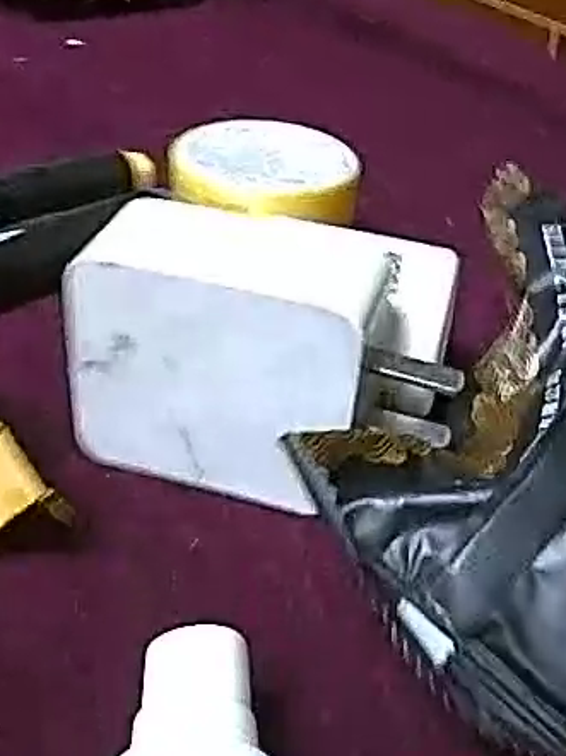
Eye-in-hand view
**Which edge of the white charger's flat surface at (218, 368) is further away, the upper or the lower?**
the lower edge

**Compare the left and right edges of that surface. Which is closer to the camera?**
the right edge

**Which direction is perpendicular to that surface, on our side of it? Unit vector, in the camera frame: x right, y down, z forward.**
(-0.28, 0.52, -0.81)

